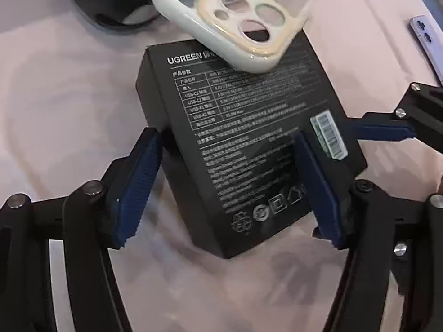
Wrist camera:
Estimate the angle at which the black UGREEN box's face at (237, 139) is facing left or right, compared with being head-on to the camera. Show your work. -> Normal (right, down, forward): [0.37, -0.06, -0.93]
Result: Right by 25 deg
